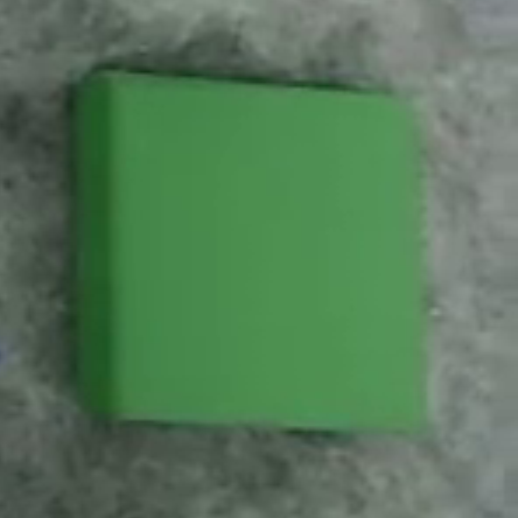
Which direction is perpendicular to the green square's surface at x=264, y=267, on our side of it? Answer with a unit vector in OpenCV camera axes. x=0.57, y=0.09, z=-0.82
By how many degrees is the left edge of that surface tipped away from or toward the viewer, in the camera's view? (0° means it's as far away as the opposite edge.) toward by 35°
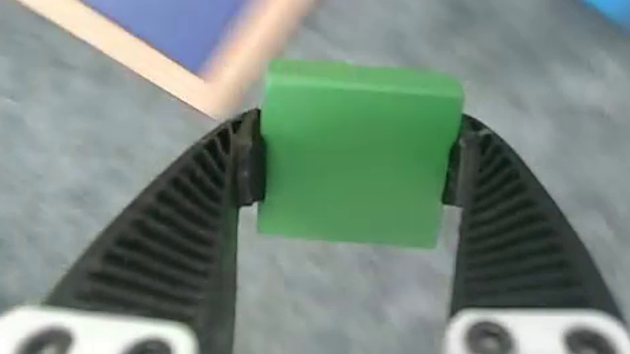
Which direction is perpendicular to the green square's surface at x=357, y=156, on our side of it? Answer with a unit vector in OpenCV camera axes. x=-0.06, y=0.51, z=-0.86
